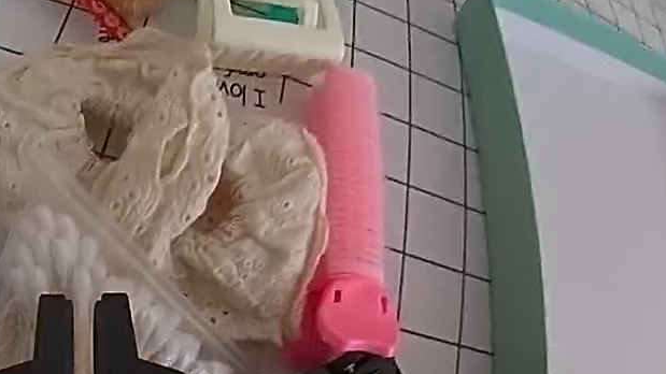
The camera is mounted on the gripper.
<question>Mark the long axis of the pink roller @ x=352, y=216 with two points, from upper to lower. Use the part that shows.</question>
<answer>x=343, y=65 and x=352, y=367</answer>
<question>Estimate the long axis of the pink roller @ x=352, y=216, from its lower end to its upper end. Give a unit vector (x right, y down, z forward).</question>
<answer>x=-0.03, y=-0.86, z=0.51</answer>
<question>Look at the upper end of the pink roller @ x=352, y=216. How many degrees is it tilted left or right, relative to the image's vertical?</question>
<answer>Left by 2 deg</answer>
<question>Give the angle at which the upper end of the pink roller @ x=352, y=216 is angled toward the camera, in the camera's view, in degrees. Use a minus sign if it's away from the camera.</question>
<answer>-30</answer>
